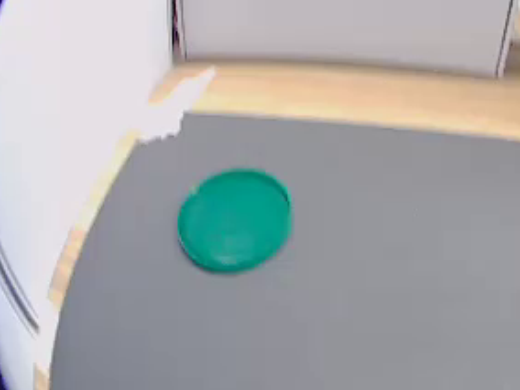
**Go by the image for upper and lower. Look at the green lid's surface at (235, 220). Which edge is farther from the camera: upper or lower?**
Upper

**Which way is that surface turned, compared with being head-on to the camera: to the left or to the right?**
Left

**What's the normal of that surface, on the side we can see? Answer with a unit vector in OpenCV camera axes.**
(-0.15, -0.72, -0.68)

